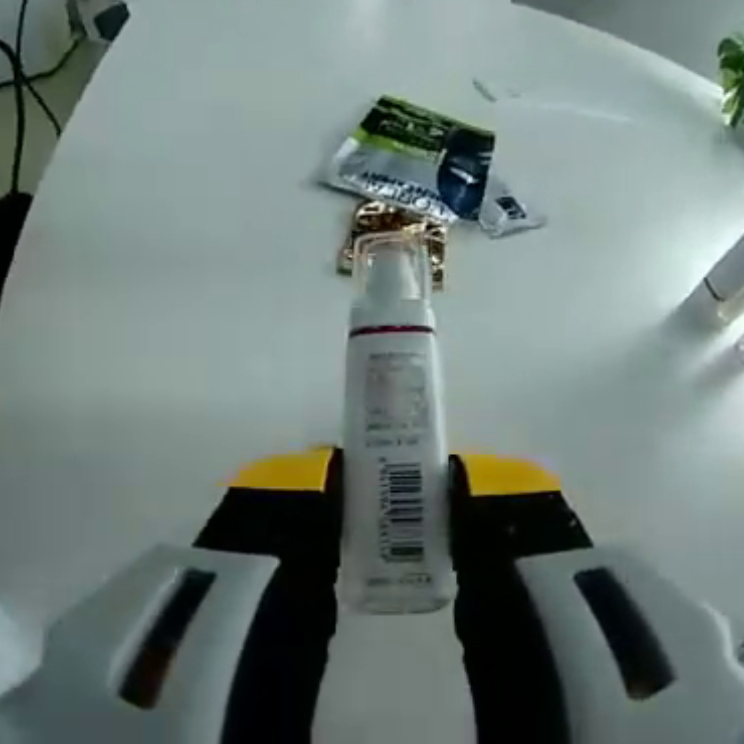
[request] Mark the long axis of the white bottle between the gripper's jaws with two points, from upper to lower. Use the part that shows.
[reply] (389, 232) and (395, 612)
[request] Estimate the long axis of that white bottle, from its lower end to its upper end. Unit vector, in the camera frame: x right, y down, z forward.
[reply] x=0.00, y=-0.92, z=0.40
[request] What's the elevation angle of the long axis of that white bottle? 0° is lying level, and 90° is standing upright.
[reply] 2°
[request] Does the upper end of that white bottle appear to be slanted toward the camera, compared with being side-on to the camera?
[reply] no
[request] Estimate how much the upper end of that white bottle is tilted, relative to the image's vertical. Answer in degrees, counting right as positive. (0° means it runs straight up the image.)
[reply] -1
